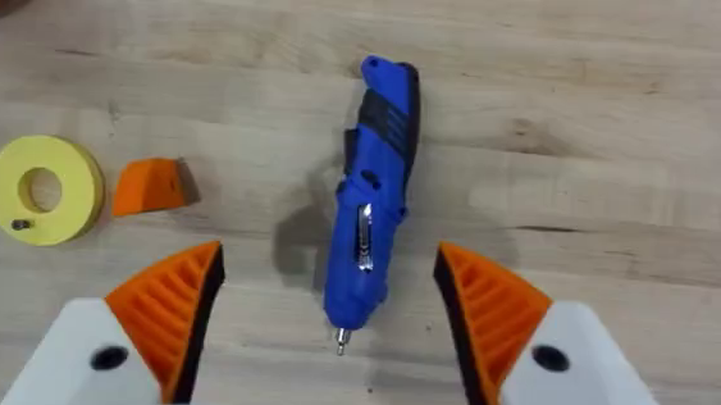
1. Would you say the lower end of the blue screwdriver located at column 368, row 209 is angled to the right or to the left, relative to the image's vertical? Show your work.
Ends: lower column 337, row 354; upper column 400, row 60
Result: To the left.
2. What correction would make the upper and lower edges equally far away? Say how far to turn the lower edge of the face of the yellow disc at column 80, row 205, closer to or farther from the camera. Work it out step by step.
Normal (right, down, forward): [0.06, 0.04, -1.00]
Result: Turn it closer to the camera by 4°.
